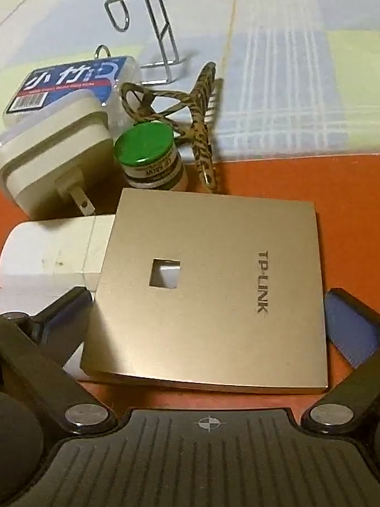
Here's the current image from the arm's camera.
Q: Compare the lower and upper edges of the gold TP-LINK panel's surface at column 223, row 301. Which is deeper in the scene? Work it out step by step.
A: Normal (right, down, forward): [-0.05, -0.52, -0.85]
Result: upper
